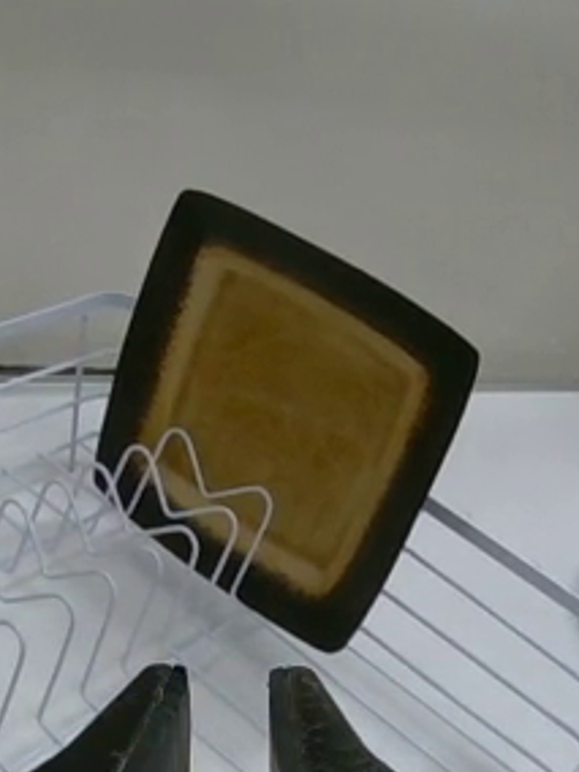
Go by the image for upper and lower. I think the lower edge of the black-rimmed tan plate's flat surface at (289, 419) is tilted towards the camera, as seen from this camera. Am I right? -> Nope.
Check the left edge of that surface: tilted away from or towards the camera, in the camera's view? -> Away.
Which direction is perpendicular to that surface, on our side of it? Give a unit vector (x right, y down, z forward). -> (-0.53, 0.14, -0.83)
